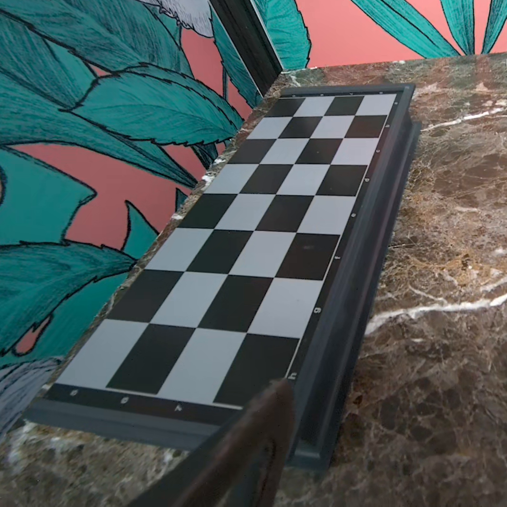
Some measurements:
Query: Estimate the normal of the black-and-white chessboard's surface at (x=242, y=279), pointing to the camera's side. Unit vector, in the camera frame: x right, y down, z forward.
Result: [-0.49, -0.58, -0.65]
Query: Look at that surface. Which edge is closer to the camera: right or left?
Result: the right edge
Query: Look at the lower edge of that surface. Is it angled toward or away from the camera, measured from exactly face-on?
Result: toward the camera
